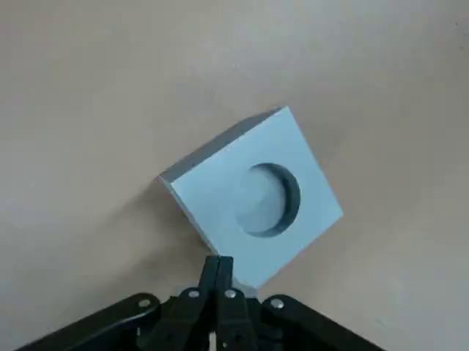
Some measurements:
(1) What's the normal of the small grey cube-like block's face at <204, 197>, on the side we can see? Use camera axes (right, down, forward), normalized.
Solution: (0.32, 0.04, -0.95)
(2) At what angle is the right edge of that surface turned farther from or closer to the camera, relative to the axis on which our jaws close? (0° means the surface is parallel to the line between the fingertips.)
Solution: farther by 20°
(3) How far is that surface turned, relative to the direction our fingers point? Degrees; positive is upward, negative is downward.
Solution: 4
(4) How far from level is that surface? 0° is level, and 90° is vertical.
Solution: 2°
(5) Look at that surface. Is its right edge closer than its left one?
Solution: no
